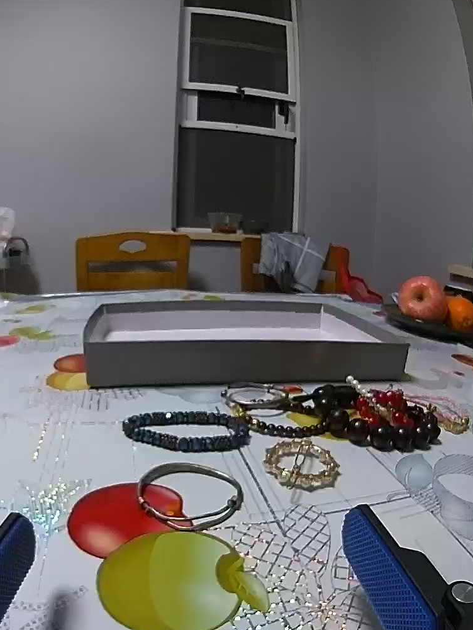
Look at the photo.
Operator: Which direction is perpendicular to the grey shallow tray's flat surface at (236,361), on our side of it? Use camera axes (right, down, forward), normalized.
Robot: (0.25, 0.24, -0.94)
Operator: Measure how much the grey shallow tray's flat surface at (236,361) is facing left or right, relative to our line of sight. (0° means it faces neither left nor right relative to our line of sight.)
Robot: 15° right
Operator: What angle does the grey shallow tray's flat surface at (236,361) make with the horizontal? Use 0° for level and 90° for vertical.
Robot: 87°
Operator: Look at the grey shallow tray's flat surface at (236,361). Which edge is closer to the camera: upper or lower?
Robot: the upper edge
